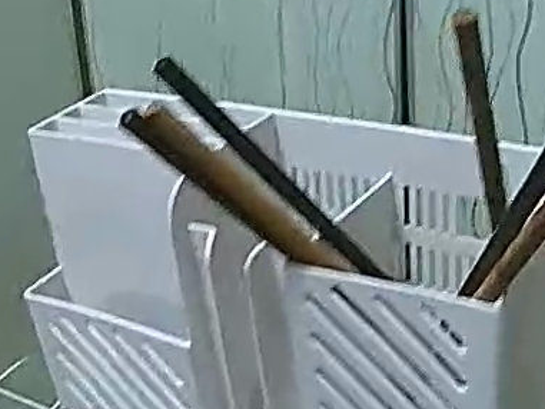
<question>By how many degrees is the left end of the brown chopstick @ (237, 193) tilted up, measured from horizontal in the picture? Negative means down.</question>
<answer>39</answer>
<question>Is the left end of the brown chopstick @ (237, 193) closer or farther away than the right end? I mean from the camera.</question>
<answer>Closer</answer>
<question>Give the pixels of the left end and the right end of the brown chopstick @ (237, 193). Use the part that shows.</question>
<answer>(129, 106) and (346, 280)</answer>
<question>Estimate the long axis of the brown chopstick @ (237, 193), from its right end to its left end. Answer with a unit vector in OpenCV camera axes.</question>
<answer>[-0.70, -0.56, -0.45]</answer>
